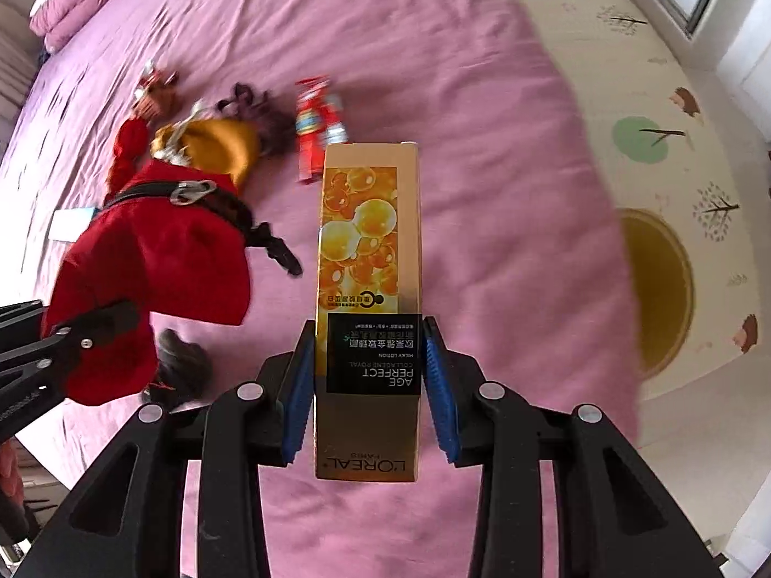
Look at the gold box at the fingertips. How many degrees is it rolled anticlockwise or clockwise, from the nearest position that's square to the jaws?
0 degrees
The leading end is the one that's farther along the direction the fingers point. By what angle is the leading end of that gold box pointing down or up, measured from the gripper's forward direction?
61 degrees up
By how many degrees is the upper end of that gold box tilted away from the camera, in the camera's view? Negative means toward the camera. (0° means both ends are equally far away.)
3
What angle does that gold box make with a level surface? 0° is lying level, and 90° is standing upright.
0 degrees
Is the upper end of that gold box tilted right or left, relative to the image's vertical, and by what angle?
0 degrees
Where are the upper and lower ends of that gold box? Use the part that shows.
x=369, y=142 and x=370, y=482
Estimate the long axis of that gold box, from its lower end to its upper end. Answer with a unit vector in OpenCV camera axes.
[-0.01, -0.99, 0.11]
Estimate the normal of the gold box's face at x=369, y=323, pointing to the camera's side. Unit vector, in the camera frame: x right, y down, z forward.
[-0.03, -0.11, -0.99]
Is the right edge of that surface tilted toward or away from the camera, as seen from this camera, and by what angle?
4 degrees toward
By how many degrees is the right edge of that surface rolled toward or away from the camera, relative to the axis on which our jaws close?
5 degrees toward
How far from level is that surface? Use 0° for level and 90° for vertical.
10 degrees
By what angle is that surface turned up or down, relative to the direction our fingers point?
29 degrees up
